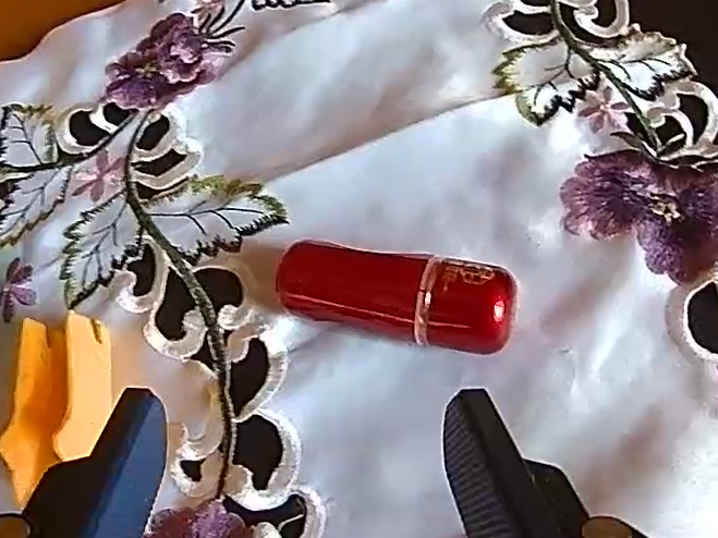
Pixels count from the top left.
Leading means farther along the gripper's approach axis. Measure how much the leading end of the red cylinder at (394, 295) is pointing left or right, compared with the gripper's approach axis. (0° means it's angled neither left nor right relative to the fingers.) 61 degrees left
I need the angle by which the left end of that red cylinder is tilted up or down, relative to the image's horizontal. 10 degrees up
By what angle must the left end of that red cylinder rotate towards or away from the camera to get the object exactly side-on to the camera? turn it 20 degrees towards the camera
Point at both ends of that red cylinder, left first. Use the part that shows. (276, 274) and (513, 315)
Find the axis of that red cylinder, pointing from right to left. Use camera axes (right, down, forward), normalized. x=-0.91, y=-0.15, z=0.39
